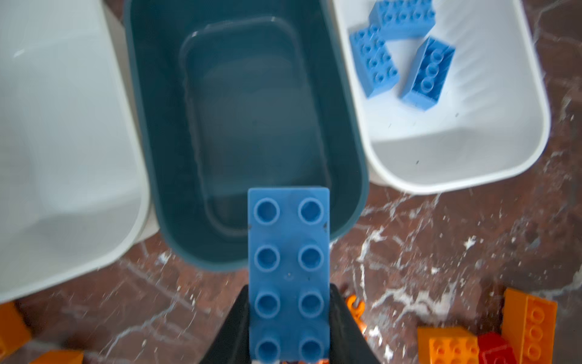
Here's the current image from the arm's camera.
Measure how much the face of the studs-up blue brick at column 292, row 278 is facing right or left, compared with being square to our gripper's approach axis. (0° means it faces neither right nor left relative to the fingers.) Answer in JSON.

{"direction": "right", "degrees": 1}

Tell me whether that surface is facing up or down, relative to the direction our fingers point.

Up

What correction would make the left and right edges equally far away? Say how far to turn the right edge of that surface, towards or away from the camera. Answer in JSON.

{"turn": "towards", "degrees": 3}

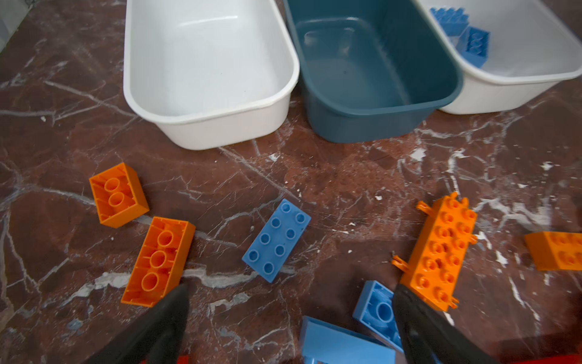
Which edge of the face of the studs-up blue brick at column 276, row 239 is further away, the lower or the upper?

The upper edge

